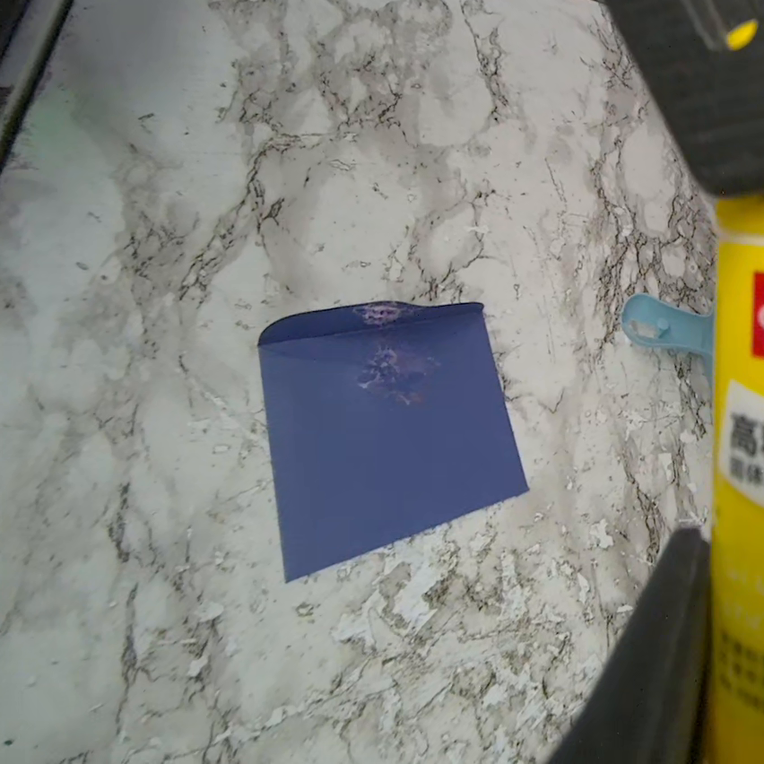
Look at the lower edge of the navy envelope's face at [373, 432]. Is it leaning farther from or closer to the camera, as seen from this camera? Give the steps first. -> Normal (right, down, forward): x=0.12, y=-0.36, z=-0.92
Result: closer to the camera
